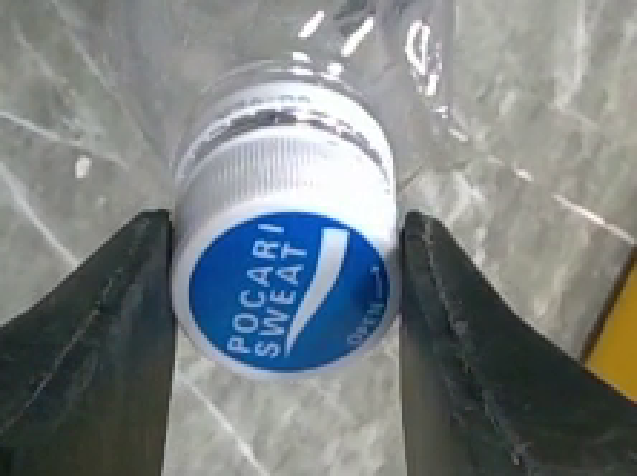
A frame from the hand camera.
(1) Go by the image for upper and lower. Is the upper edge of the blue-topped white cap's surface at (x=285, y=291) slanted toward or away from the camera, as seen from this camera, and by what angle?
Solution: Toward by 32 degrees
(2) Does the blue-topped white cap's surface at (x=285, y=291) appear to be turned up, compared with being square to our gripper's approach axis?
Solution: Yes
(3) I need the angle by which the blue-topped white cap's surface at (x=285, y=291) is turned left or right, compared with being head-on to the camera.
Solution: Right by 4 degrees
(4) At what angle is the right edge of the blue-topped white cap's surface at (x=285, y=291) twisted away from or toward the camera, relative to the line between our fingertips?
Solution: Away by 5 degrees
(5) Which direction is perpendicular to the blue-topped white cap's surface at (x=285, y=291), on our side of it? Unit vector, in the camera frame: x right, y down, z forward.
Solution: [0.08, 0.49, -0.87]
